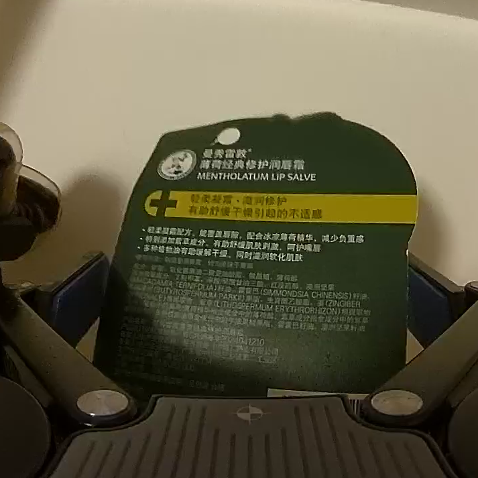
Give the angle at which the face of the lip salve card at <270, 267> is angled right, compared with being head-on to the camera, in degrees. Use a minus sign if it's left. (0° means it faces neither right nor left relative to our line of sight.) -8
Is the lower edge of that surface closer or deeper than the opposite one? Closer
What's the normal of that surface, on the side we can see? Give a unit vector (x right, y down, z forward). (-0.19, -0.42, -0.89)
